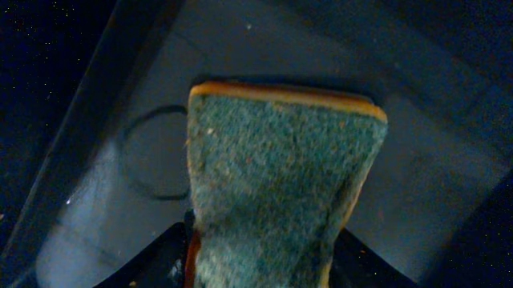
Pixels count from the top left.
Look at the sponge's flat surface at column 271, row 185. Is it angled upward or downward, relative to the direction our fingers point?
upward
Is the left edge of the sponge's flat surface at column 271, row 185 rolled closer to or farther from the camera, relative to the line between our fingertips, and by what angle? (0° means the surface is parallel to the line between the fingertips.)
4° farther from the camera
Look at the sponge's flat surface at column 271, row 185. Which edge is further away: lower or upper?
the lower edge
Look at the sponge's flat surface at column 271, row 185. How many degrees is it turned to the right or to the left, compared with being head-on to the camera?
1° to the left
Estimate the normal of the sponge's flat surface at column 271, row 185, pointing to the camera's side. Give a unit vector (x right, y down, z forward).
x=-0.07, y=0.10, z=-0.99
